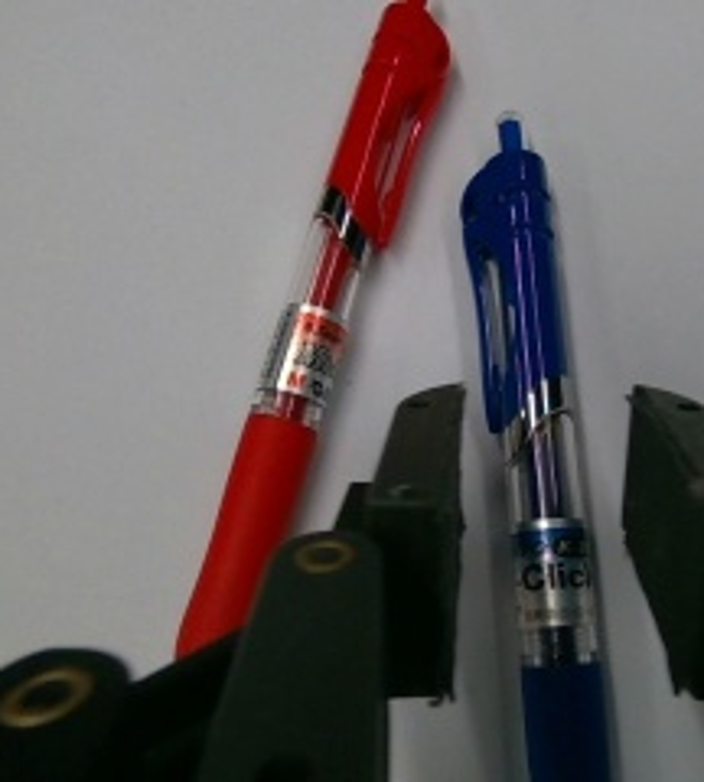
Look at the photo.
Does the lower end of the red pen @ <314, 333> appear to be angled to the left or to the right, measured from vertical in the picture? To the left
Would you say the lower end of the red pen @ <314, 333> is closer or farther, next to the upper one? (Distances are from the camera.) Closer
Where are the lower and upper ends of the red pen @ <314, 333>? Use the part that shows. <204, 662> and <427, 2>
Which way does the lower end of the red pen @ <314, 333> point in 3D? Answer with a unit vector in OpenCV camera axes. x=-0.29, y=0.93, z=-0.24
